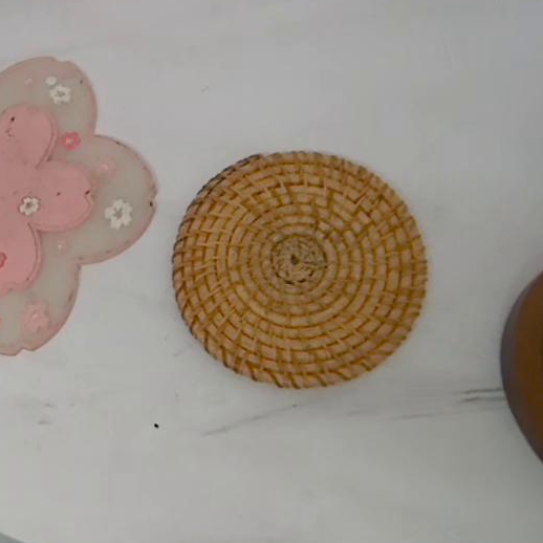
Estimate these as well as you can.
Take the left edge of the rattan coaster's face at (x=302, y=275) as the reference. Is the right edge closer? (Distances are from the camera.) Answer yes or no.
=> No.
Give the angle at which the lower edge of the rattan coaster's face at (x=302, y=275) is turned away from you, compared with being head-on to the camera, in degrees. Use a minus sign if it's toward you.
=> -24
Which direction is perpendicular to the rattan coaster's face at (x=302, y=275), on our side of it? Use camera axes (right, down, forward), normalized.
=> [0.12, -0.41, -0.90]
